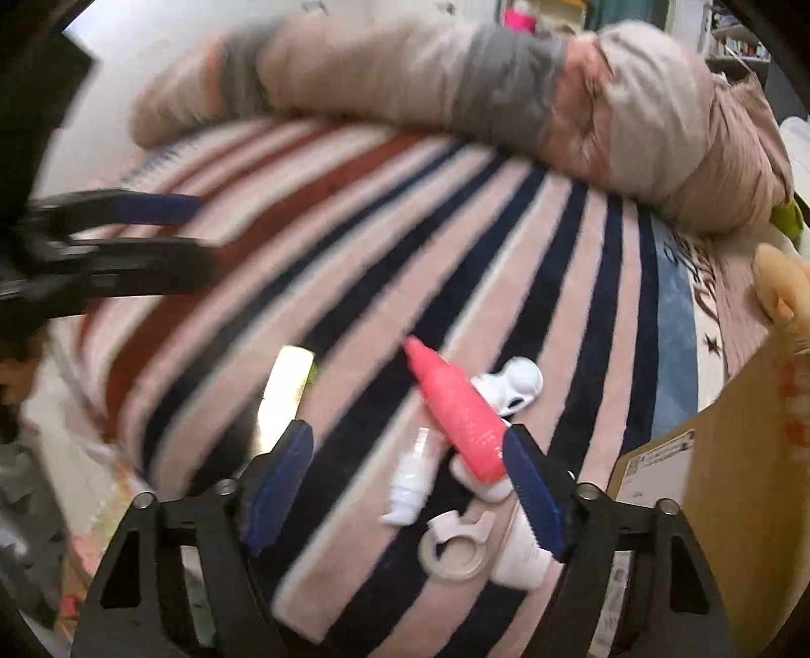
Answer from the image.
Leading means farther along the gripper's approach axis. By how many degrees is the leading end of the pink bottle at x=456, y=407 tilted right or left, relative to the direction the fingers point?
Left by 25°.
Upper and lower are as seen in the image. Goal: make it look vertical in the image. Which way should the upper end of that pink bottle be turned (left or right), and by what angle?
Turn it right by 33°.
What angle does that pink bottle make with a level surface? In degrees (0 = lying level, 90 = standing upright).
17°.
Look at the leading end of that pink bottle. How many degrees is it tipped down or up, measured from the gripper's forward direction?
Up by 27°.
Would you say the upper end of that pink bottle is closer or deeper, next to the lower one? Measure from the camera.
Deeper.
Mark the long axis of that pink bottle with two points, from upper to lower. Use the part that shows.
x=410, y=335 and x=502, y=478
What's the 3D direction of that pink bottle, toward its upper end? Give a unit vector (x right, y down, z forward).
x=-0.38, y=-0.58, z=0.72
